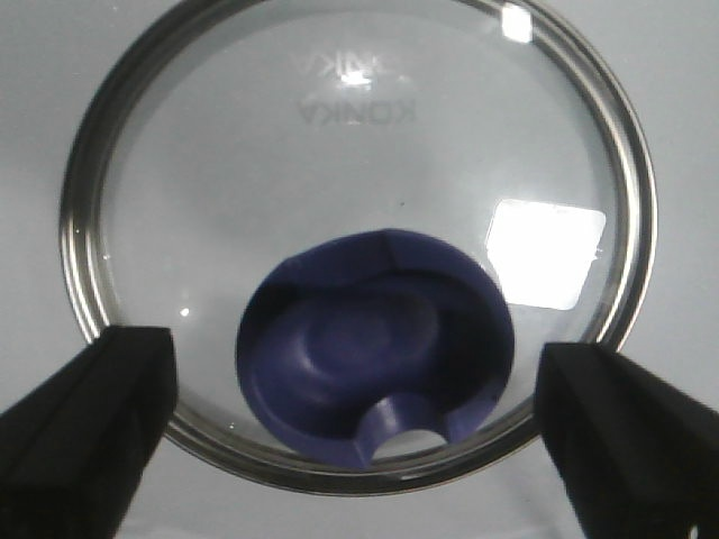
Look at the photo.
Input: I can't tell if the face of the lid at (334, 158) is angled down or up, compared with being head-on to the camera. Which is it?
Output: down
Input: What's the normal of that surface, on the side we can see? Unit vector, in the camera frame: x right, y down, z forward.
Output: [0.03, 0.39, -0.92]
